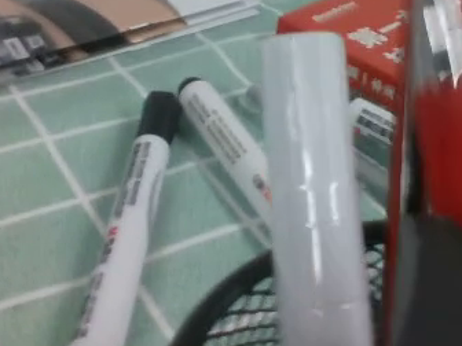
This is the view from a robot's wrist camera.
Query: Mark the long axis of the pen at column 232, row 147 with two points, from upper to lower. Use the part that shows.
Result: column 188, row 77 and column 276, row 217
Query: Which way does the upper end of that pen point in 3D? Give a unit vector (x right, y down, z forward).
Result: (-0.37, -0.61, 0.71)
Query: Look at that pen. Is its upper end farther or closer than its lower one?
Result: farther
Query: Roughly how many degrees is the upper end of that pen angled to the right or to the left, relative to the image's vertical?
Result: left by 32 degrees
